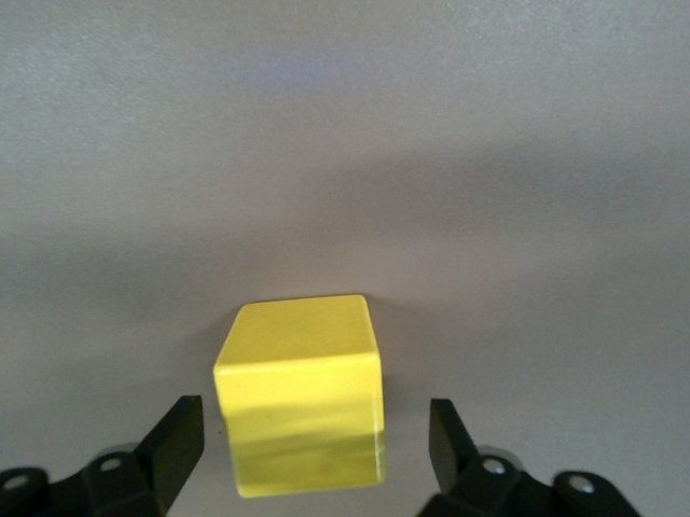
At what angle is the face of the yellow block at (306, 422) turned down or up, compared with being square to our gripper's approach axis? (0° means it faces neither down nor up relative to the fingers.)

down by 9 degrees

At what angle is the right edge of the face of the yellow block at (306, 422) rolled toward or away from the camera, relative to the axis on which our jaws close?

away by 3 degrees

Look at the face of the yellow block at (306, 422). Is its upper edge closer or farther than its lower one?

closer

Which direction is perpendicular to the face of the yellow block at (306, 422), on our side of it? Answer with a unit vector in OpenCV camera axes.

[0.05, 0.26, -0.96]

